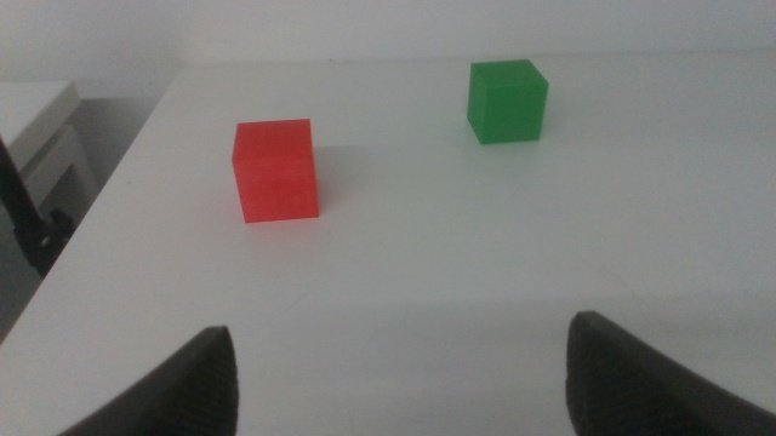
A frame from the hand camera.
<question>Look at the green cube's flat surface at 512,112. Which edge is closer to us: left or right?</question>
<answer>the left edge</answer>
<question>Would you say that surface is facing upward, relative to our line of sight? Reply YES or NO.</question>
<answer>NO</answer>
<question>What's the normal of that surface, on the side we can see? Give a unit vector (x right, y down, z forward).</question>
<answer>(0.09, 0.54, -0.84)</answer>
